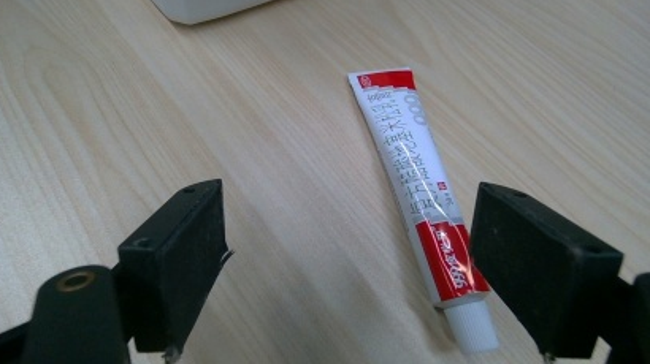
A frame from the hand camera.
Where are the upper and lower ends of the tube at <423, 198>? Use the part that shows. <375, 62> and <477, 352>
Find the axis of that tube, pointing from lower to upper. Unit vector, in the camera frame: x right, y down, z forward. (-0.19, -0.88, 0.44)
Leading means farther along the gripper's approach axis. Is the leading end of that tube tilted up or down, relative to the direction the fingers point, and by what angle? up by 44°
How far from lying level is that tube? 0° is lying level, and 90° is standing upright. 4°
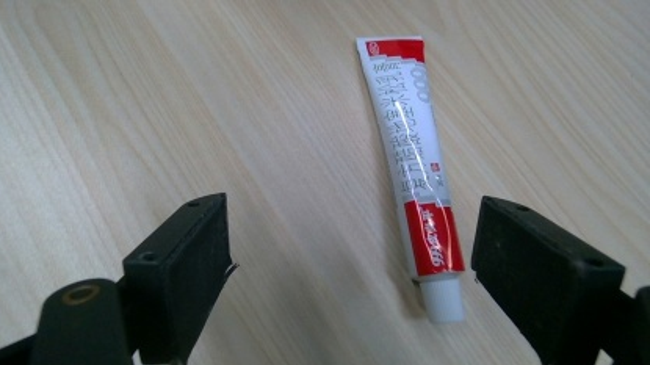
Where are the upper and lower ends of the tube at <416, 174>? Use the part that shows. <383, 29> and <449, 321>
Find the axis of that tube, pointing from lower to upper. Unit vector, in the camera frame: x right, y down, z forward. (-0.13, -0.94, 0.32)
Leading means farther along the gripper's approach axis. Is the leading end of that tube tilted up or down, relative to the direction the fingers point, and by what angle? up by 54°
